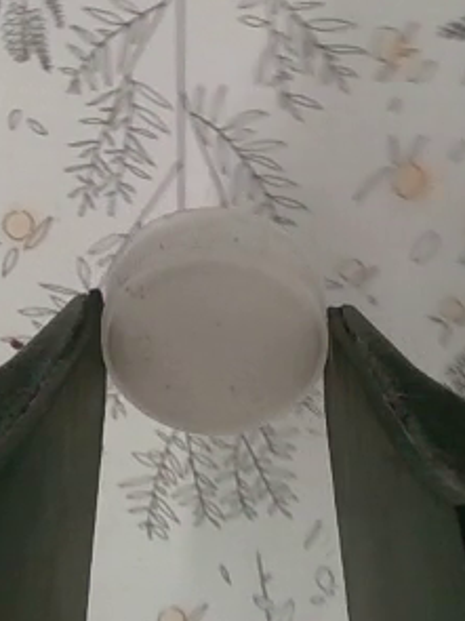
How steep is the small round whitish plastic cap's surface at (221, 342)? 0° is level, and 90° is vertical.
12°
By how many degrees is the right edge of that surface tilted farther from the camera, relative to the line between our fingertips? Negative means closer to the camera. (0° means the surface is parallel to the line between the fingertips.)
1
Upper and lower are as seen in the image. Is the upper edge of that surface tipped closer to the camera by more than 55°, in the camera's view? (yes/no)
No
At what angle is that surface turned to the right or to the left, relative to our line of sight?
0°
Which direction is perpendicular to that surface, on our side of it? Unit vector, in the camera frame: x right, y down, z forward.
[0.01, 0.51, -0.86]
